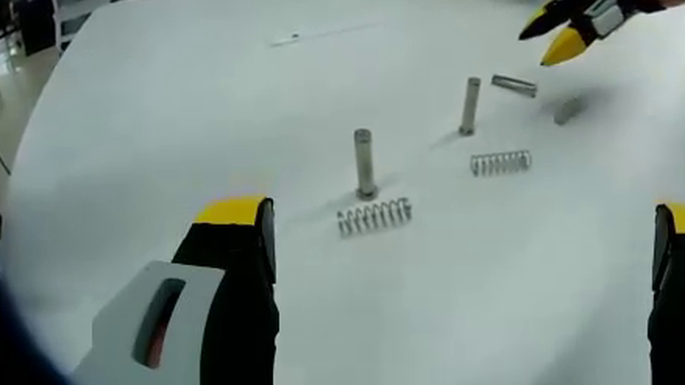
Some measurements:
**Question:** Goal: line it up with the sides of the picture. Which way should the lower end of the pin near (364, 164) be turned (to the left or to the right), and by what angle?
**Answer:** Turn it 4 deg left.

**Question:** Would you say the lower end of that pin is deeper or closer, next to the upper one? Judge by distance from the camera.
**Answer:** Deeper.

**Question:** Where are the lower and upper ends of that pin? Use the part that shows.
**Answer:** (367, 200) and (362, 128)

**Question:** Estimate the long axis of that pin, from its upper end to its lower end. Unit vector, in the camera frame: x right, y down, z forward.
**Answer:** (0.09, 0.67, 0.74)

